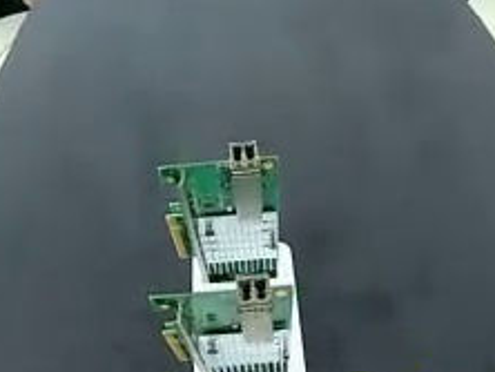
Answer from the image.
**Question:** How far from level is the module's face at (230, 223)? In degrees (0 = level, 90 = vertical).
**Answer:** 89°

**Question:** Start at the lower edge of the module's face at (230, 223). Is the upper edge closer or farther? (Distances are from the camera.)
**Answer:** closer

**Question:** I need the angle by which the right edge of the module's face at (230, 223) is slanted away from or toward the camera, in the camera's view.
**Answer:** 1° away

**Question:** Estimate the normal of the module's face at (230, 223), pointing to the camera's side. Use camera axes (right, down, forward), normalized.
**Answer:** [0.03, 0.78, -0.63]

